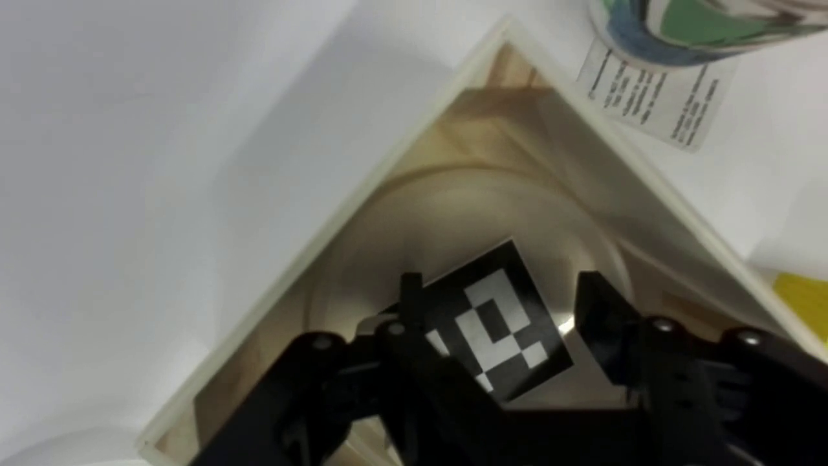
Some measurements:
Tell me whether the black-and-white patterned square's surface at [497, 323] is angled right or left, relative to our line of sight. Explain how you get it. Normal (right, down, forward): x=0.10, y=0.09, z=-0.99
Result: Right.
